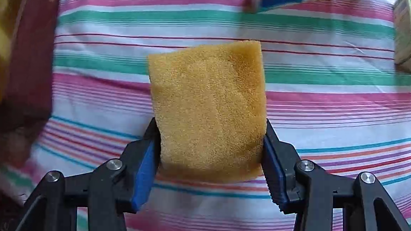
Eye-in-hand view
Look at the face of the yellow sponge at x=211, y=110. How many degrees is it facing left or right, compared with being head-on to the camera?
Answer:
2° right
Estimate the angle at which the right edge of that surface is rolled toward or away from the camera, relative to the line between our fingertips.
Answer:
1° away
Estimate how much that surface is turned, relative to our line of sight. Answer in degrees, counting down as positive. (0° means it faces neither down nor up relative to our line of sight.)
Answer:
5
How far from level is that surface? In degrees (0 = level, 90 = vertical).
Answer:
15°
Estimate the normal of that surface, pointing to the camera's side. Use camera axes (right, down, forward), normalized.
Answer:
(0.00, 0.10, -0.99)
